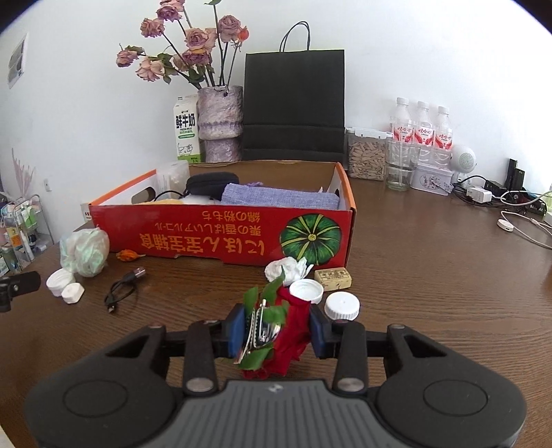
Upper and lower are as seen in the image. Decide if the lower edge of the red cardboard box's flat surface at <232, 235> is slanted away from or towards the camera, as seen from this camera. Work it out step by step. Normal (right, down, forward): [-0.15, 0.46, -0.87]
Result: Away.
